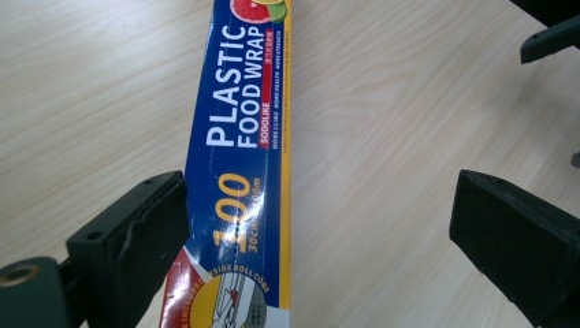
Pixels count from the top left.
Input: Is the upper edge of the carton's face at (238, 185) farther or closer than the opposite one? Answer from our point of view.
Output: Farther
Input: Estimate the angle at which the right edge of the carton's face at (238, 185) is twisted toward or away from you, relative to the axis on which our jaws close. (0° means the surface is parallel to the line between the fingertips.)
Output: Away by 8°
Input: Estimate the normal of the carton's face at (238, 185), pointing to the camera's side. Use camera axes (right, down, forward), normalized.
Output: [0.13, -0.42, -0.90]
